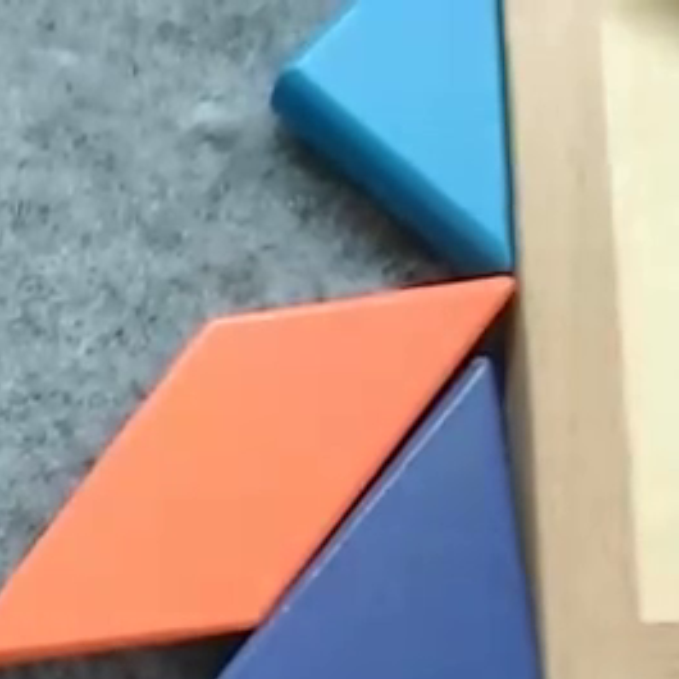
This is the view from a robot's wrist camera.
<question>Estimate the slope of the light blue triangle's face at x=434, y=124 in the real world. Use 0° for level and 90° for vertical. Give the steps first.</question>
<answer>Normal (right, down, forward): (0.20, -0.31, -0.93)
Up: (0.16, -0.32, -0.93)
Result: 3 degrees</answer>
